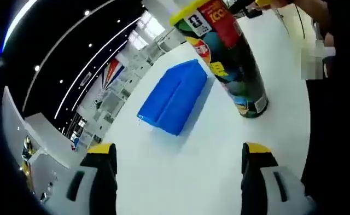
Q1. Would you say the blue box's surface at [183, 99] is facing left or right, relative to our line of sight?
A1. right

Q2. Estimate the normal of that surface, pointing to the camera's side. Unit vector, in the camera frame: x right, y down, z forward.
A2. x=0.58, y=0.14, z=-0.80

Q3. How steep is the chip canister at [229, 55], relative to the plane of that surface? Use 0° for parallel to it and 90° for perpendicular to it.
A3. 2 degrees

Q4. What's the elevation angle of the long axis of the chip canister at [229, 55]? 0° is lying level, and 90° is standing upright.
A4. 89 degrees

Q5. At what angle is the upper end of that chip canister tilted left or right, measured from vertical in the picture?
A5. 29 degrees left

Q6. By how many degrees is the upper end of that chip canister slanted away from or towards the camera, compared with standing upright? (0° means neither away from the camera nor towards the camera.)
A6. 0 degrees

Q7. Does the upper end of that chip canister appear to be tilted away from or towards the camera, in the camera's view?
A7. towards the camera

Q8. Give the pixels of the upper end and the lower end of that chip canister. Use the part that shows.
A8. [191, 1] and [255, 117]

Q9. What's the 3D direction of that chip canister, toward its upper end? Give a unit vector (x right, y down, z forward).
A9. x=-0.65, y=-0.56, z=-0.52

